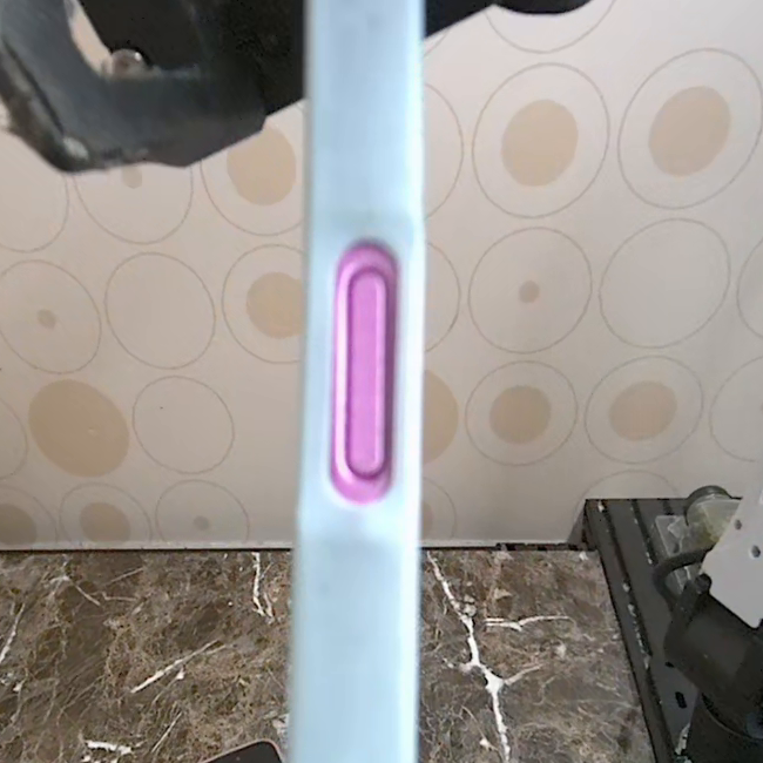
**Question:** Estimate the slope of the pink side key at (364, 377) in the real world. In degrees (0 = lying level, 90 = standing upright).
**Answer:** 47 degrees.

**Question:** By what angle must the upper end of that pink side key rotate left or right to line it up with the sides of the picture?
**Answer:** Turn it left by 2 degrees.

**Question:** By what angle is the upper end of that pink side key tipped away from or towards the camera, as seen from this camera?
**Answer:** Away by 18 degrees.

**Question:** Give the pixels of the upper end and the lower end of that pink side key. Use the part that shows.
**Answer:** (367, 241) and (360, 505)

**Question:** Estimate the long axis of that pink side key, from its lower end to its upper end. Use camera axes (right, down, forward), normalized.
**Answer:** x=0.02, y=-0.96, z=0.29

